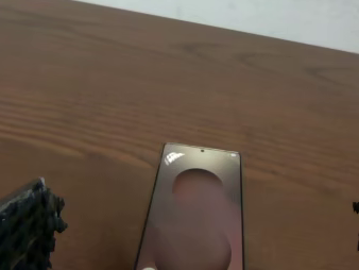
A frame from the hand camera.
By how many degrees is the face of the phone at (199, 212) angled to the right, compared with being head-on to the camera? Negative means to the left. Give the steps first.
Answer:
Normal (right, down, forward): (0.12, -0.73, -0.68)
Result: 10
